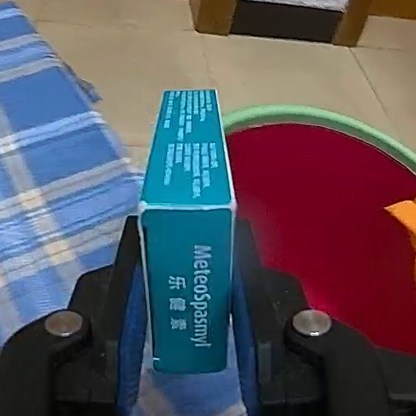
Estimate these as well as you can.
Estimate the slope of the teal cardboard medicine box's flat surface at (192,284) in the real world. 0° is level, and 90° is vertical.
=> 65 degrees.
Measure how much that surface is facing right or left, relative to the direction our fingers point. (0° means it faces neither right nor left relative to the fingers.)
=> 1 degree left.
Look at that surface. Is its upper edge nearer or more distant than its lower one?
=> Nearer.
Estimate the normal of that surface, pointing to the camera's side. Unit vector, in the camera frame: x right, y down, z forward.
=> [0.01, 0.44, -0.90]
